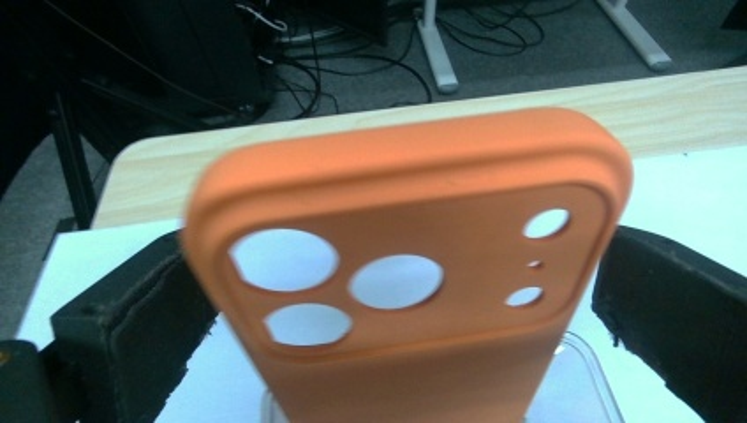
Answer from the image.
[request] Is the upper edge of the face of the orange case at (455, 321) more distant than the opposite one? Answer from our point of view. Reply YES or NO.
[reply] NO
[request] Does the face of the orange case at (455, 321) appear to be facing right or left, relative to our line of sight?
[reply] Right
